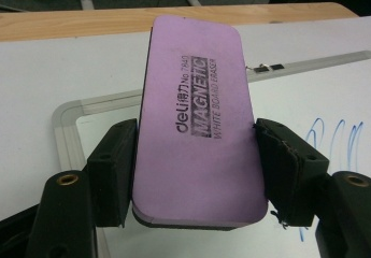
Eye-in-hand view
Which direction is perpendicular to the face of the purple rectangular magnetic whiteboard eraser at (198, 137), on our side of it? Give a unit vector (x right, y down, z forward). [0.19, -0.47, -0.86]
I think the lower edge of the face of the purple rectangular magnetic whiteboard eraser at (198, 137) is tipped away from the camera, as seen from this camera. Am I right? No.
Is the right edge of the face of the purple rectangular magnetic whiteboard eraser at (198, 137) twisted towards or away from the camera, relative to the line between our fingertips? Away from the camera.
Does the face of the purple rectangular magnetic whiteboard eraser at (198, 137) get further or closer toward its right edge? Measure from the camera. Further.
